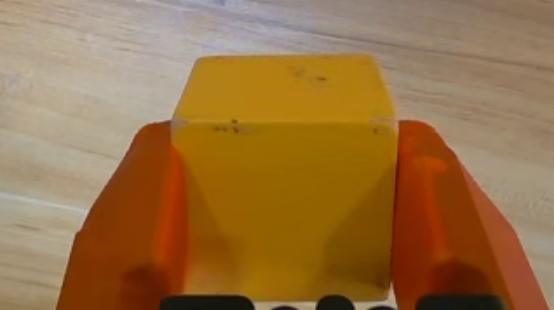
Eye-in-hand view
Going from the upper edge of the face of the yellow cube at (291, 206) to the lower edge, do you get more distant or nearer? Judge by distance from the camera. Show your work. Normal (right, down, forward): (-0.02, 0.48, -0.88)
Result: More distant.
